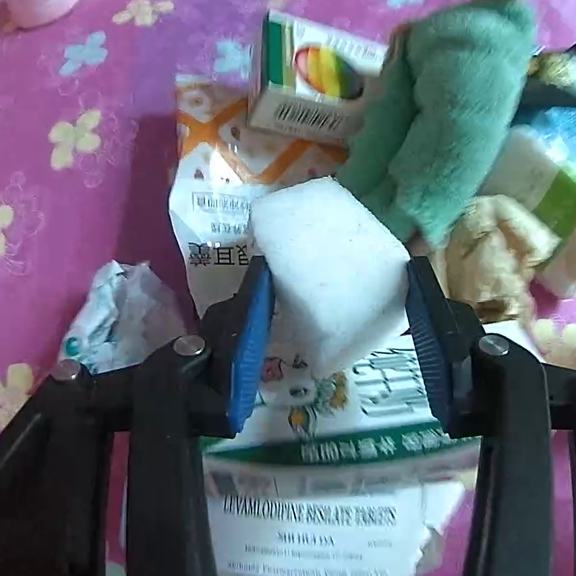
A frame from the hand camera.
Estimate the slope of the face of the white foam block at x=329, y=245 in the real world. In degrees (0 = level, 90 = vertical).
17 deg
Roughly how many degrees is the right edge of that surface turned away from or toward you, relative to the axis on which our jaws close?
away by 2 deg
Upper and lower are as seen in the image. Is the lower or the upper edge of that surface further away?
upper
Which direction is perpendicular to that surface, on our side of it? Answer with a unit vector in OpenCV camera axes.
(-0.04, -0.54, -0.84)
